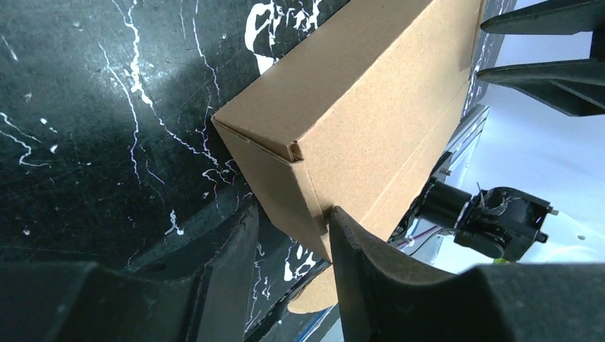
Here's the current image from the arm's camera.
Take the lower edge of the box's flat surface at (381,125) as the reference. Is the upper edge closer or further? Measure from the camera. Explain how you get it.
Normal (right, down, forward): (0.75, 0.36, -0.55)
Result: Closer
